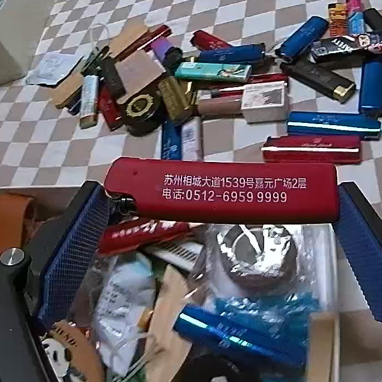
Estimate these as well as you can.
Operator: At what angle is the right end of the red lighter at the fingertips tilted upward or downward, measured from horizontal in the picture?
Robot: Downward by 2°
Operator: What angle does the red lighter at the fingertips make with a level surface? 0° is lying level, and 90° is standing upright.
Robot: 16°
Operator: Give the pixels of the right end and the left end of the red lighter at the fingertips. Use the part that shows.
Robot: column 339, row 193 and column 103, row 186
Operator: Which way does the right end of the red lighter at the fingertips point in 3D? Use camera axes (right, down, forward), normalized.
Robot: x=0.99, y=0.04, z=-0.11
